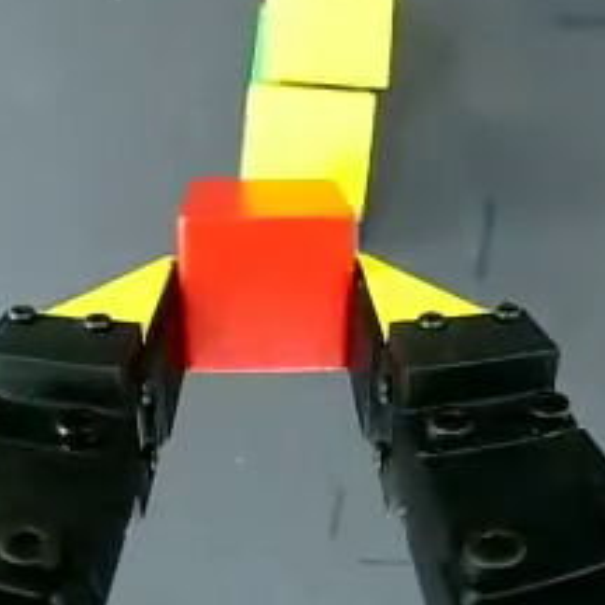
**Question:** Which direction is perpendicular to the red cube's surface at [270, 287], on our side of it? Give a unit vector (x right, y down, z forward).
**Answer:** (0.06, 0.40, -0.92)

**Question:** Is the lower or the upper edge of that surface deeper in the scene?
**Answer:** lower

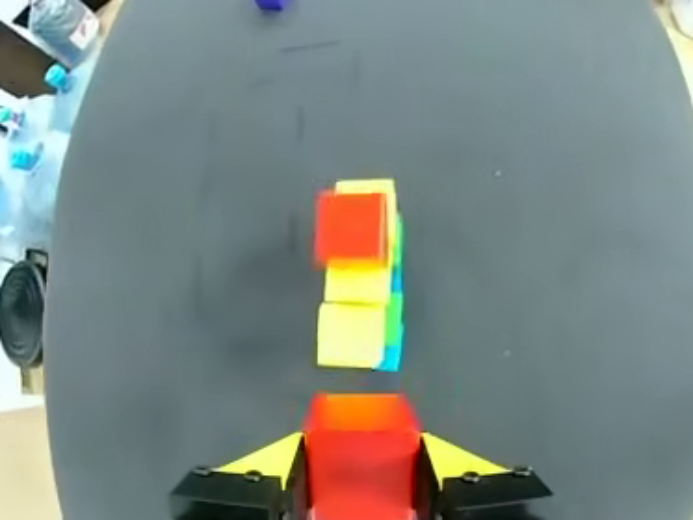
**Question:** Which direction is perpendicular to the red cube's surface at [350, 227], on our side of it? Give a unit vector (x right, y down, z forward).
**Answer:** (-0.16, -0.20, -0.97)

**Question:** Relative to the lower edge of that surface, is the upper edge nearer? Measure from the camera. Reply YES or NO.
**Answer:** NO

